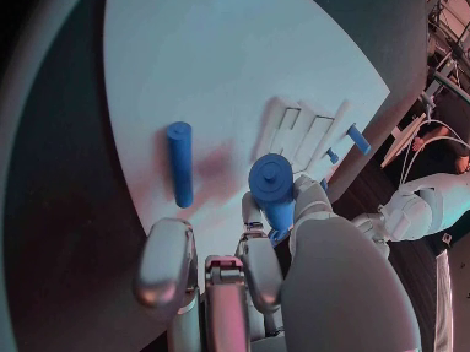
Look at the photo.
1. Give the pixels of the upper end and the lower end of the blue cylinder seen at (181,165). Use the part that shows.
(178,121) and (186,206)
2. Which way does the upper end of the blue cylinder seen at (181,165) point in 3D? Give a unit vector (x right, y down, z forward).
[0.14, -0.71, -0.69]
